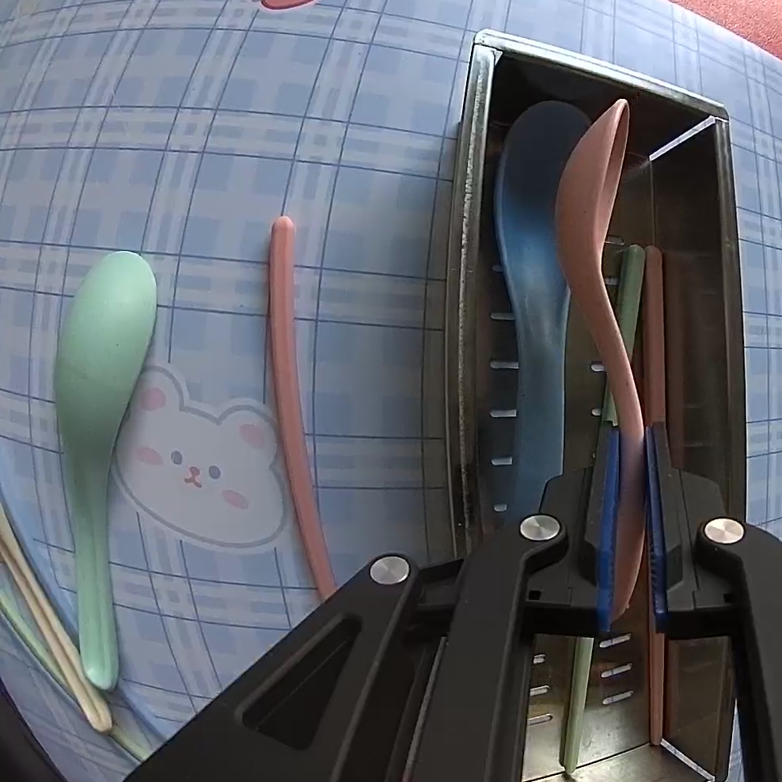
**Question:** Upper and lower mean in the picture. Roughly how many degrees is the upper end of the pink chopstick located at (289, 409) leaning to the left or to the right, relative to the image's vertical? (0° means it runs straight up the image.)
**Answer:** 7° left

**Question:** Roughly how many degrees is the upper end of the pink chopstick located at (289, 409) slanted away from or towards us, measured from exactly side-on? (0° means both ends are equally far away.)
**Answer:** 7° towards

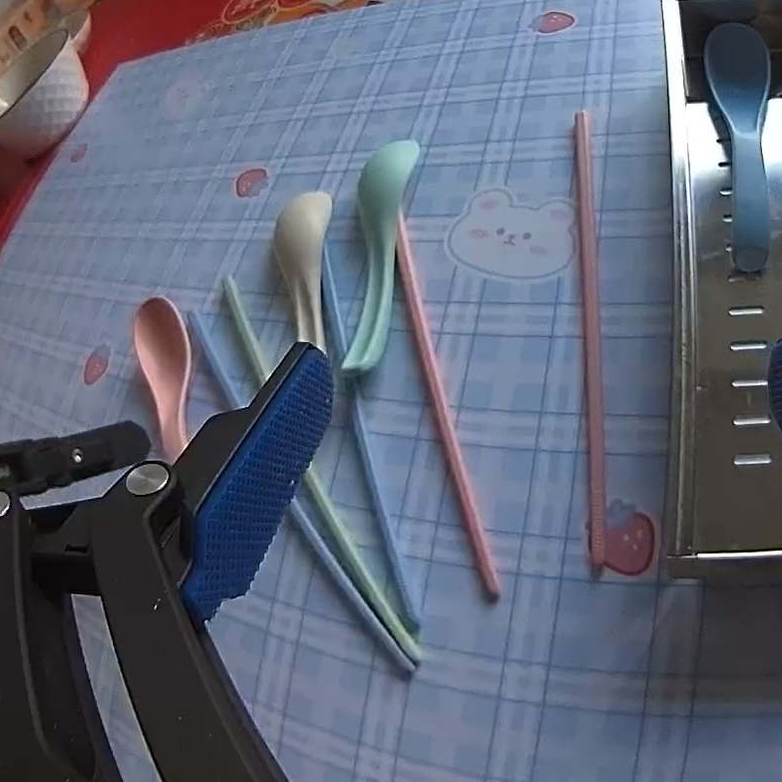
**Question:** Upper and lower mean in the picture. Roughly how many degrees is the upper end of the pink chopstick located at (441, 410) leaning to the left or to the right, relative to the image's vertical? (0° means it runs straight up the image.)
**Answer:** 15° left

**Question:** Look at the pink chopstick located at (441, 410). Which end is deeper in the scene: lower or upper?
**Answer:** upper

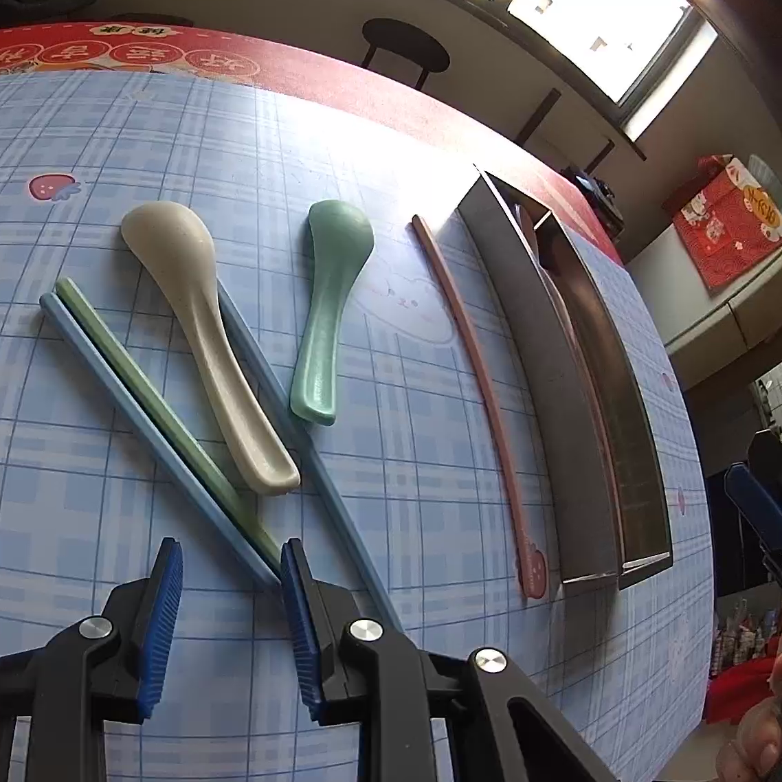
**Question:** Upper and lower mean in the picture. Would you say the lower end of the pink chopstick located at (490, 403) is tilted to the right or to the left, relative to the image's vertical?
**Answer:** right

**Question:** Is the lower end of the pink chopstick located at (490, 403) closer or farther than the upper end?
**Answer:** closer

